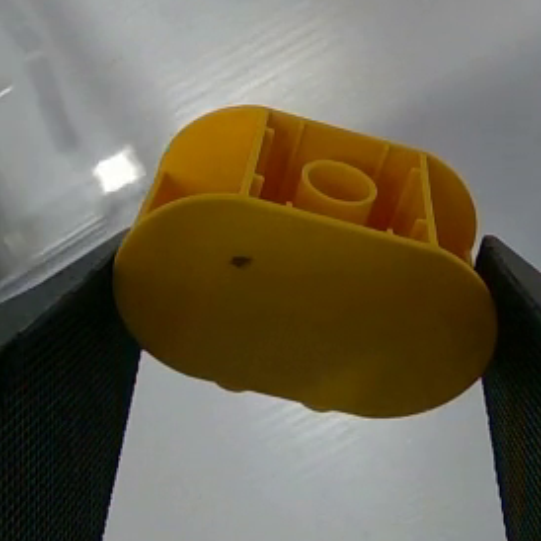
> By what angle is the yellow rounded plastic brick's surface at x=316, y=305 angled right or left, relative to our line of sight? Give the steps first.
Normal (right, down, forward): [-0.15, 0.49, -0.86]
Result: 7 deg left
